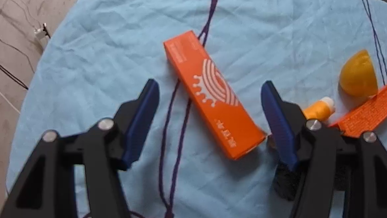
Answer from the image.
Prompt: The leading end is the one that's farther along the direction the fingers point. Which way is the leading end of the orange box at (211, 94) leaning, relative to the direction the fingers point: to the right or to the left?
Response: Left.

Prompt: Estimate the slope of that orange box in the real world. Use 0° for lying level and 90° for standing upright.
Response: 1 degree.

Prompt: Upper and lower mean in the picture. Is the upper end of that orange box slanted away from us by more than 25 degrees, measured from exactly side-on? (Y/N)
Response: N

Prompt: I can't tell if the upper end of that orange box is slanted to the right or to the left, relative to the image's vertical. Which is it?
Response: Left.

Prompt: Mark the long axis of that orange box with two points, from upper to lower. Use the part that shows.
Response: (175, 35) and (249, 151)

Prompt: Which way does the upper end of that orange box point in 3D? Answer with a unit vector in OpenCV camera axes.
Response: (-0.49, -0.85, 0.22)

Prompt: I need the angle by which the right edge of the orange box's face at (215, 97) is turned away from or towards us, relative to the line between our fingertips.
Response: Away by 3 degrees.

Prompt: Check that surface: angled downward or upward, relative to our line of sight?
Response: Up.

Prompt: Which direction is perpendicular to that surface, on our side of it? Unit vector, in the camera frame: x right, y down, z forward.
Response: (0.00, -0.25, -0.97)

